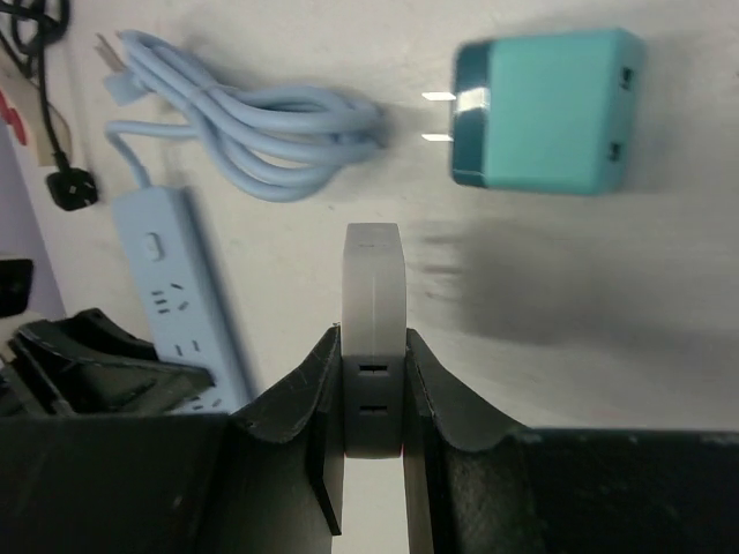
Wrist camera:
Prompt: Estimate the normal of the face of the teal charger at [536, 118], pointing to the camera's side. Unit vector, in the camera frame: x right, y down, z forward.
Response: x=-0.64, y=0.24, z=-0.73

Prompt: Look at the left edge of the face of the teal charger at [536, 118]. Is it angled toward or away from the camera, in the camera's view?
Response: Away from the camera.

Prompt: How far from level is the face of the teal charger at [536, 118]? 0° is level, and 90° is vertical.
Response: 3°.

